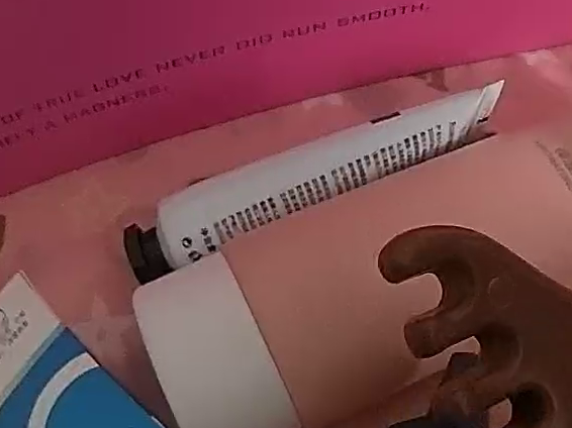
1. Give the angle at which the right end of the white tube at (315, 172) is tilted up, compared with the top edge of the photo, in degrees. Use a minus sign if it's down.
22
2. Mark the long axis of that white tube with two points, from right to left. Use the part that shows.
(509, 100) and (126, 253)
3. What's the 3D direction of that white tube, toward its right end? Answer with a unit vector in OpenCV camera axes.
[0.93, -0.37, 0.00]
